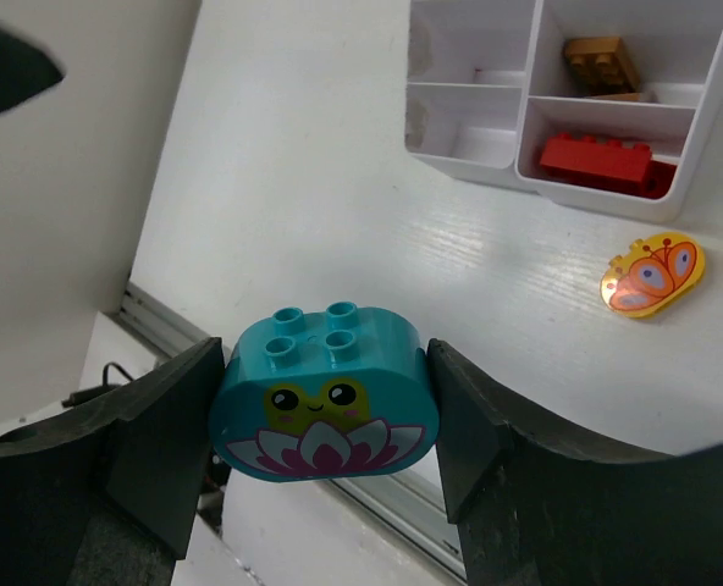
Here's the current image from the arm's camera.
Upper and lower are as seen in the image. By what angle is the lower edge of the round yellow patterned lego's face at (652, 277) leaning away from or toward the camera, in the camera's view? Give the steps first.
Normal (right, down, forward): [-0.59, -0.08, -0.80]
Result: toward the camera by 6°
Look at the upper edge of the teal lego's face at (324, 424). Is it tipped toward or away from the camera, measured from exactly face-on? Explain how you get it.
Normal (right, down, forward): [0.03, 0.45, -0.89]
Result: toward the camera
